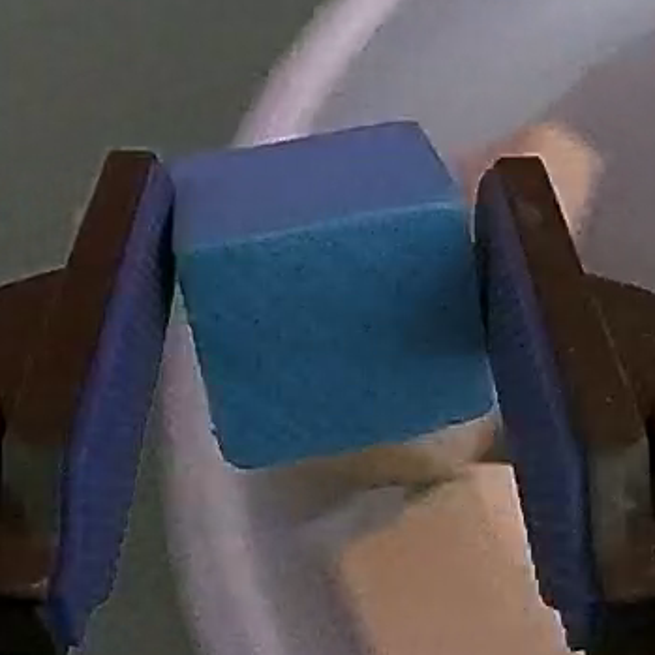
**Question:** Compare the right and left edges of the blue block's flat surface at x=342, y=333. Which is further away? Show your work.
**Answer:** Normal (right, down, forward): x=0.19, y=0.51, z=-0.84
Result: right

